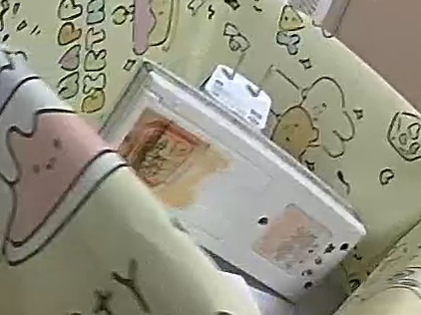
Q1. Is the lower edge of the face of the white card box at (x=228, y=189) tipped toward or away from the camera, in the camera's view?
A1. Away.

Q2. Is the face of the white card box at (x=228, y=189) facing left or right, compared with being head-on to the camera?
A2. Right.

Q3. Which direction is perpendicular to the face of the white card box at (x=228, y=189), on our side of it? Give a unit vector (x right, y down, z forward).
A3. x=0.28, y=0.53, z=-0.80

